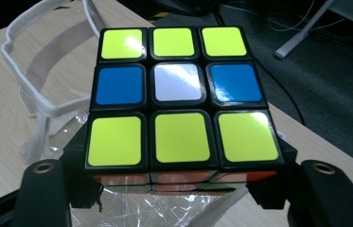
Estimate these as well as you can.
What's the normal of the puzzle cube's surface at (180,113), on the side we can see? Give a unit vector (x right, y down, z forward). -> (0.10, -0.44, -0.89)
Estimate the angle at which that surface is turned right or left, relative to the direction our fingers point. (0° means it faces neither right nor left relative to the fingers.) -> left by 1°
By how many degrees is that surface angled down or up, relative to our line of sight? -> up by 26°
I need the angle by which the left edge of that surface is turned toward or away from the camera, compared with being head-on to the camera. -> toward the camera by 7°
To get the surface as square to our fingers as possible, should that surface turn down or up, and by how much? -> turn it down by 44°
